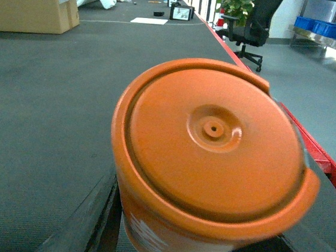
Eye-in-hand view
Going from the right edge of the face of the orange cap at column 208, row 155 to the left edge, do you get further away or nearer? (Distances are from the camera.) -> nearer
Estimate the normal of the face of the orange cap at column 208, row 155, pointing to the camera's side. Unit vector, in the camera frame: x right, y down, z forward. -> [0.10, -0.14, -0.99]
